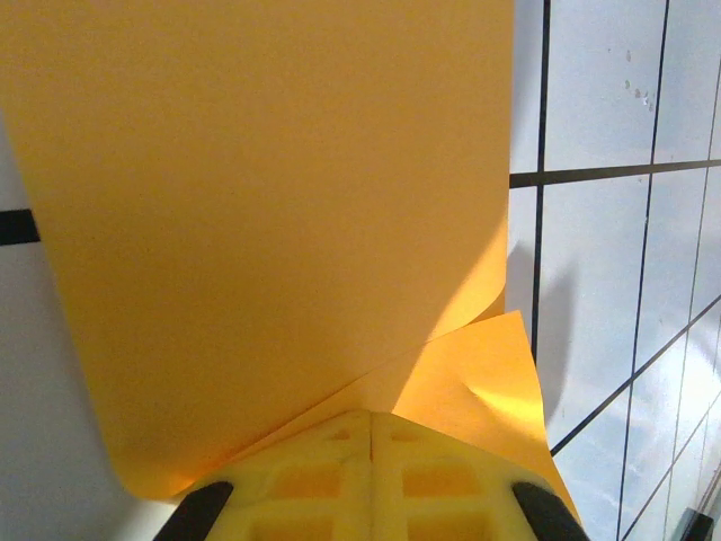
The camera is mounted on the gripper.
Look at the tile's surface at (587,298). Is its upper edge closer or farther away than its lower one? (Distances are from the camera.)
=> closer
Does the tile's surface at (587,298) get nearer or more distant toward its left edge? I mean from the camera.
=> nearer
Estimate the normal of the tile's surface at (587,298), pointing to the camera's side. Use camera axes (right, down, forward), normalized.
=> (0.66, 0.13, -0.74)
